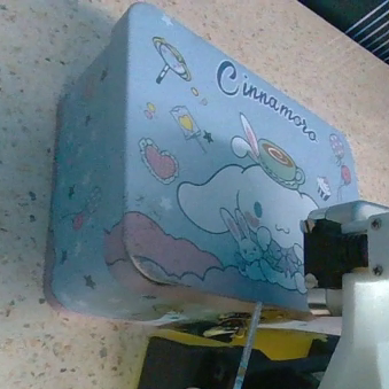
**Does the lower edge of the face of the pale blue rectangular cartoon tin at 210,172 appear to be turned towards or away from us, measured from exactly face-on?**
Towards us

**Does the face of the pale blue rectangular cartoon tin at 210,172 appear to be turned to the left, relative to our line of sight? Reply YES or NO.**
NO

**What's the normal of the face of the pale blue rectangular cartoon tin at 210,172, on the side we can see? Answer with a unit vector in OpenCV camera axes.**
[0.64, -0.35, -0.68]

